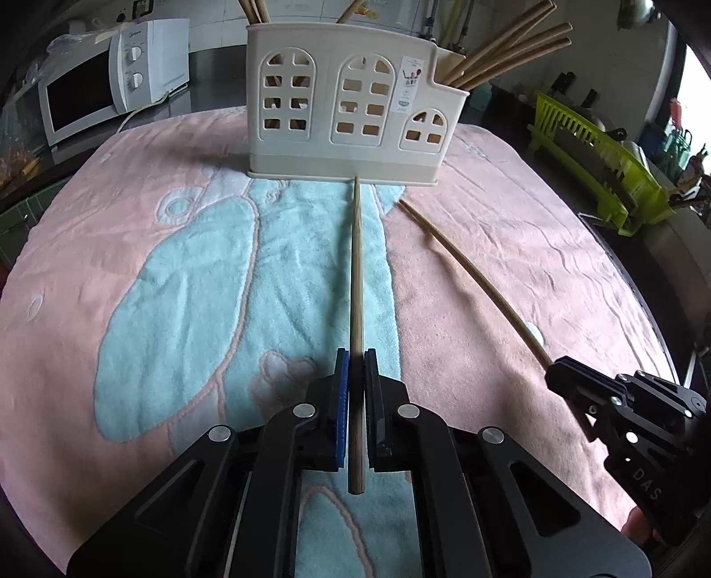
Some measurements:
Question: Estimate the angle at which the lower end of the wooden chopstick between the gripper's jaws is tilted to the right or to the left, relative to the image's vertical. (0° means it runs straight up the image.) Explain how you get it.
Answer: Ends: lower <356, 494>; upper <356, 176>
Result: 0°

